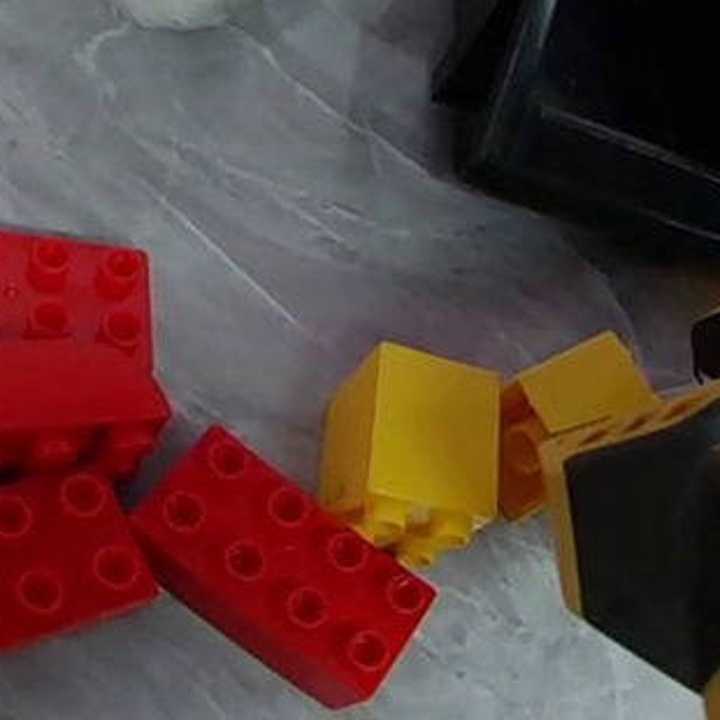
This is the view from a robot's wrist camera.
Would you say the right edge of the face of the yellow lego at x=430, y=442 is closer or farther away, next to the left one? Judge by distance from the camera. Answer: farther away
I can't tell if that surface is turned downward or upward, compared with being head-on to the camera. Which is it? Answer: up
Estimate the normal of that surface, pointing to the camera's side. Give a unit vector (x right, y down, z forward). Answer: x=0.41, y=-0.44, z=-0.80
